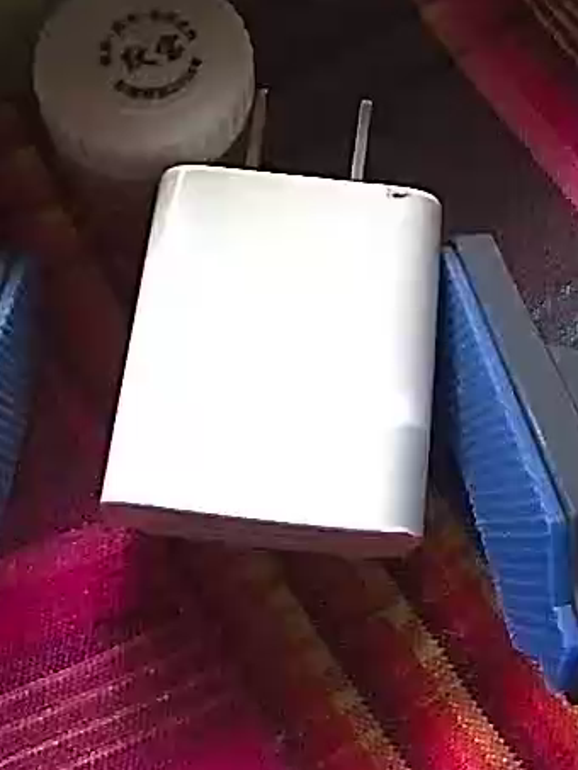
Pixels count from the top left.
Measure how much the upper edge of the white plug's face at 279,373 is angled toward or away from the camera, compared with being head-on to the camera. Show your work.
Normal (right, down, forward): (0.03, -0.27, -0.96)
Result: away by 16 deg

